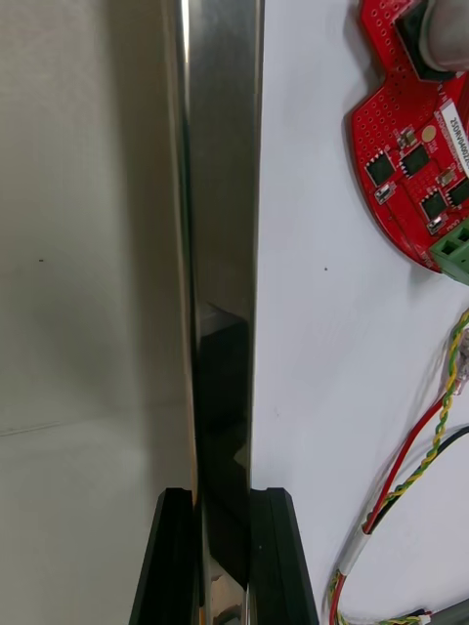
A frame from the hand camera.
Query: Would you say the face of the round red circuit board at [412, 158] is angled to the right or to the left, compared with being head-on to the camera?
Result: right
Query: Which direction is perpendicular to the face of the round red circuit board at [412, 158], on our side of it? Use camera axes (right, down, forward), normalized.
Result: x=0.31, y=0.39, z=-0.87
